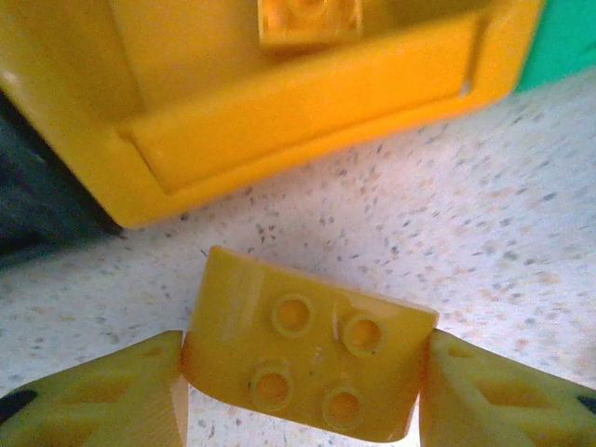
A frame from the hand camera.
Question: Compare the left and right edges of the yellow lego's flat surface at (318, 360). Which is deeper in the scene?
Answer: right

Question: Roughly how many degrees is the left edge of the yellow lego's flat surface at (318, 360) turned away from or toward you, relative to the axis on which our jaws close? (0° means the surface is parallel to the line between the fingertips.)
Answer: toward by 6°

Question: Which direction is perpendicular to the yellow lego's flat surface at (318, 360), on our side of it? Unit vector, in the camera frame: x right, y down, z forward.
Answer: (0.09, -0.07, -0.99)

